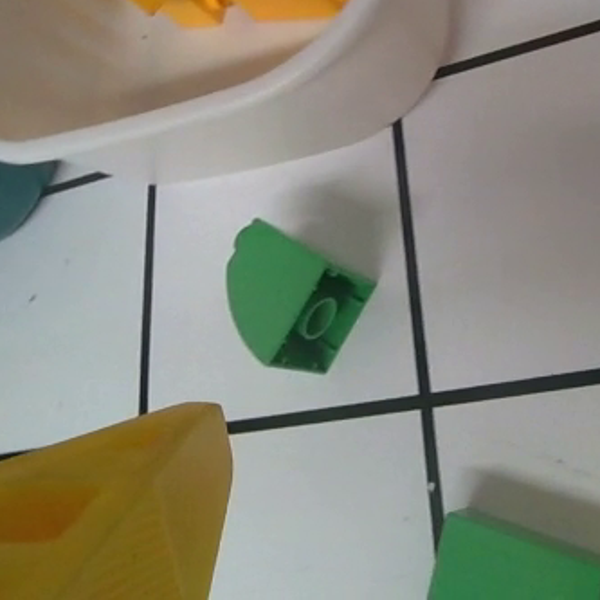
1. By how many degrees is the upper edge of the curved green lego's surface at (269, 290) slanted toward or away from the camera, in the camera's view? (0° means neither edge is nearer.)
Away from the camera by 13°
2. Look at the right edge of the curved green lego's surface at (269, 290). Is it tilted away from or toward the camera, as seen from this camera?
Toward the camera
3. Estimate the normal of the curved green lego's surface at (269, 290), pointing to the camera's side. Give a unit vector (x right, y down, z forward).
(-0.51, -0.18, -0.84)
